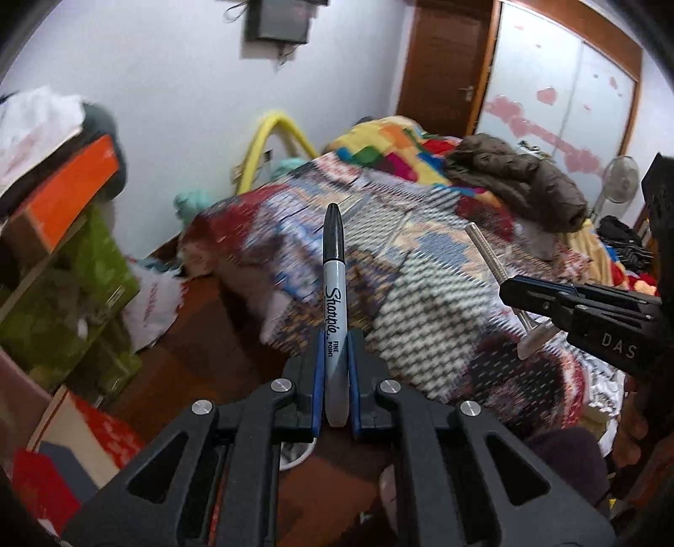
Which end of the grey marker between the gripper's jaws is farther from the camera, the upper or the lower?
Upper.
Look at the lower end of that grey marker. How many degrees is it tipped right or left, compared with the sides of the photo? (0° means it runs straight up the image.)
1° right.
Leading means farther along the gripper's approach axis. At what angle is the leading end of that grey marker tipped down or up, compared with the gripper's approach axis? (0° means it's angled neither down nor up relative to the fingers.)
43° up.
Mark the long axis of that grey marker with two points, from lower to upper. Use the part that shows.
(336, 426) and (334, 203)
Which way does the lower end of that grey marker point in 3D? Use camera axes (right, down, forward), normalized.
[0.01, 0.85, -0.52]
